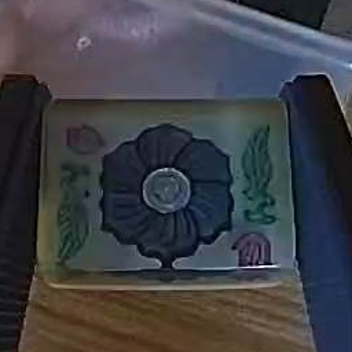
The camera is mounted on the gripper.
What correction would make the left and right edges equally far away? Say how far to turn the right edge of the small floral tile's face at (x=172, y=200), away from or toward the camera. Turn it 5° away from the camera.
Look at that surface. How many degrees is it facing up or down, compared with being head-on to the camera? 5° up.
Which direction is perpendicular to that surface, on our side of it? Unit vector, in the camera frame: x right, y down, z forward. x=-0.08, y=-0.12, z=-0.99
